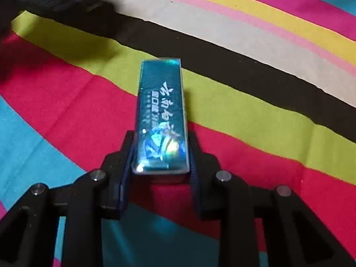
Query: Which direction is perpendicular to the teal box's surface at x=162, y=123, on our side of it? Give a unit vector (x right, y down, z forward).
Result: (0.05, -0.37, -0.93)
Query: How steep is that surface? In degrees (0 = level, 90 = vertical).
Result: 3°.
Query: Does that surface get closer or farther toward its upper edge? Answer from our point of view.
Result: Farther.
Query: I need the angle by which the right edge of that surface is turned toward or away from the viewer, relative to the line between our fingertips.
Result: 2° toward.
